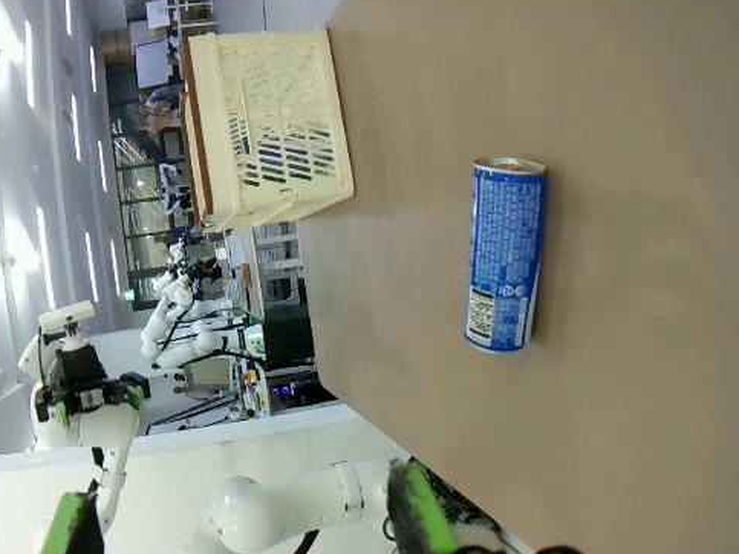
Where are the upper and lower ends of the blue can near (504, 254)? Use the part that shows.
(510, 158) and (493, 351)

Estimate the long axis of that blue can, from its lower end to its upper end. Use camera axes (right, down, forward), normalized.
[0.01, -0.94, -0.35]

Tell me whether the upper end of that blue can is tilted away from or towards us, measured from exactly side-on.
towards

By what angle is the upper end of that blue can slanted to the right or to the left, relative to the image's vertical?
right by 5 deg

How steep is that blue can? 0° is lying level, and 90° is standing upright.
1 deg

